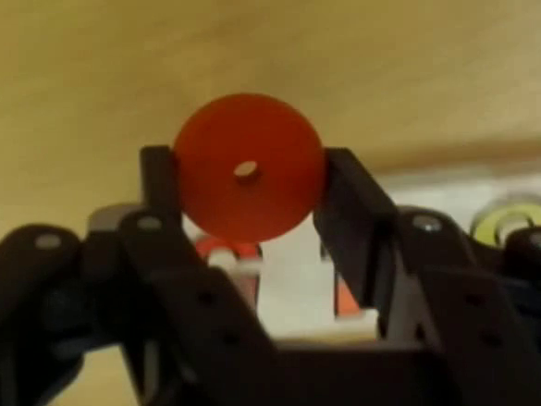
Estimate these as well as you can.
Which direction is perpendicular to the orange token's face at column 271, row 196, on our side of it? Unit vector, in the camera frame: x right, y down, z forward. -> [0.22, 0.34, -0.91]
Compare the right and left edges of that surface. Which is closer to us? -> Left.
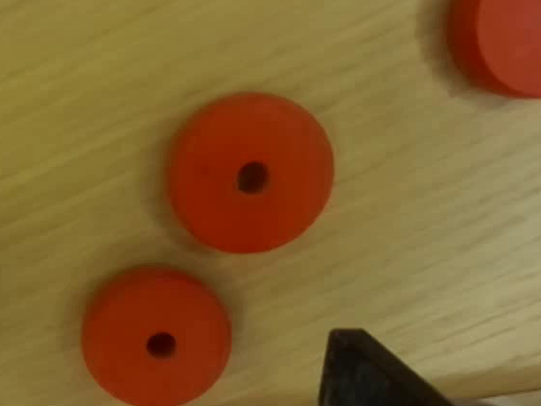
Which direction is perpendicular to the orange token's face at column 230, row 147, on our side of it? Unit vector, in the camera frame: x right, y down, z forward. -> [0.27, 0.22, -0.94]
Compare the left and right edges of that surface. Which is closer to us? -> Left.
